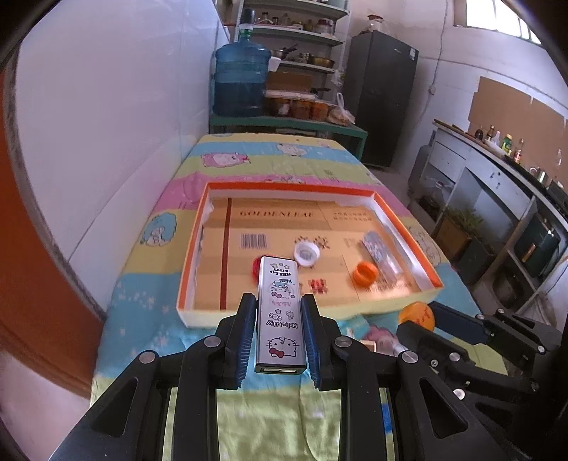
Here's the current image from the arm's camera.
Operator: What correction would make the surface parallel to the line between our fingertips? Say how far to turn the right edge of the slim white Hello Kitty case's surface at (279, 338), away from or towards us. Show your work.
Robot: Normal (right, down, forward): x=0.19, y=-0.76, z=-0.62
Line between the fingertips: x=1.00, y=0.01, z=0.03
Result: Turn it 10° towards us.
